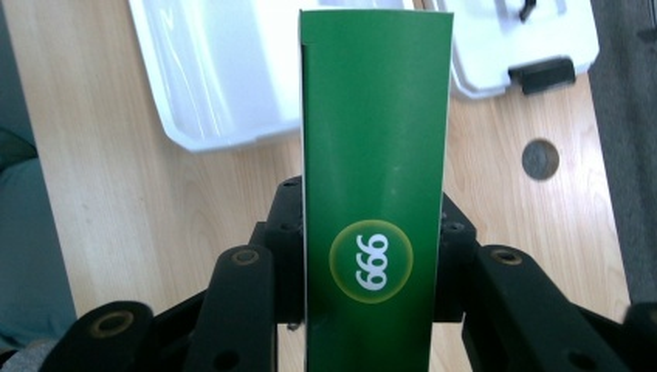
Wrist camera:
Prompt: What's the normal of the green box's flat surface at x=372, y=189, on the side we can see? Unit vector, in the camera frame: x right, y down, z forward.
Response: [-0.01, 0.20, -0.98]

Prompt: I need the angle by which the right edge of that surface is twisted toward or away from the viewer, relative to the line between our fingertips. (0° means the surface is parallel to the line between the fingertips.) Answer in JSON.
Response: {"direction": "toward", "degrees": 1}

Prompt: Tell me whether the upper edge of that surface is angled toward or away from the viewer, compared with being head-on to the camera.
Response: Toward.

